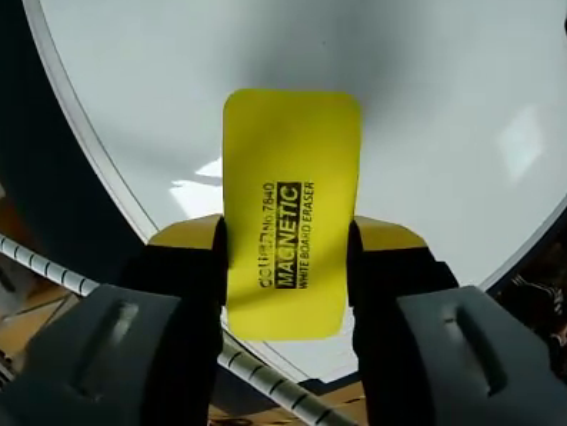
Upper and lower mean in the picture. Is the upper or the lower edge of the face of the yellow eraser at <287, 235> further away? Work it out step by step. Normal (right, down, forward): x=0.04, y=0.35, z=-0.94
Result: The lower edge
